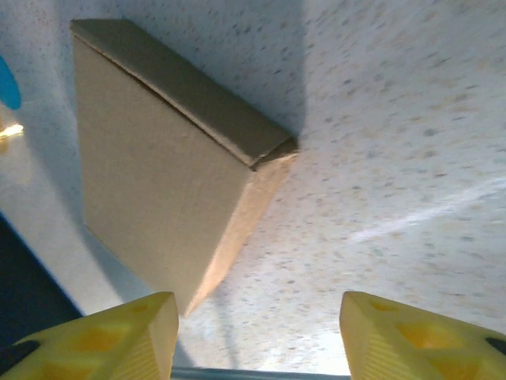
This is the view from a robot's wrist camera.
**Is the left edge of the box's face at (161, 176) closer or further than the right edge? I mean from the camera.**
further

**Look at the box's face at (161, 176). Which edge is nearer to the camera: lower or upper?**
the upper edge

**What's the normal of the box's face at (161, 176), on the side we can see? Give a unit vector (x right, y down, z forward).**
x=-0.55, y=0.44, z=-0.71

